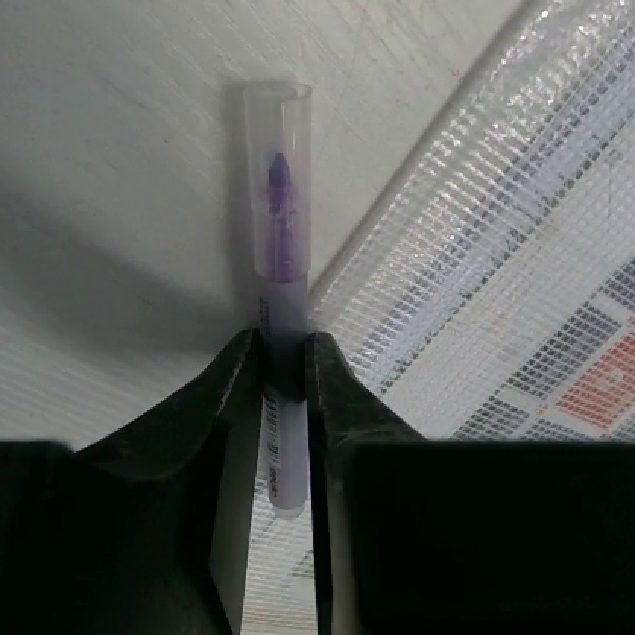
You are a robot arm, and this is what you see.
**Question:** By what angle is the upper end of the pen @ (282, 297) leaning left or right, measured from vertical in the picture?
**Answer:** left by 1 degree

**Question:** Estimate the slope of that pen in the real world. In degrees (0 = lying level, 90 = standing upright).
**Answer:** 7 degrees

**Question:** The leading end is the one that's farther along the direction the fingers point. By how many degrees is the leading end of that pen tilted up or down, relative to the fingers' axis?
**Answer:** up by 66 degrees

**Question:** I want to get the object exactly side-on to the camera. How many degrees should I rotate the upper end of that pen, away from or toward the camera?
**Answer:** turn it away from the camera by 33 degrees

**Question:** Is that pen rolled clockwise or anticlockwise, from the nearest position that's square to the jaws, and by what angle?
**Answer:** 0 degrees

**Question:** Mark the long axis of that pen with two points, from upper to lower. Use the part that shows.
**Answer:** (278, 82) and (286, 517)

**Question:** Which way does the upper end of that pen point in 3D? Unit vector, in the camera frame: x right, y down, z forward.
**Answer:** x=0.01, y=-0.86, z=-0.52

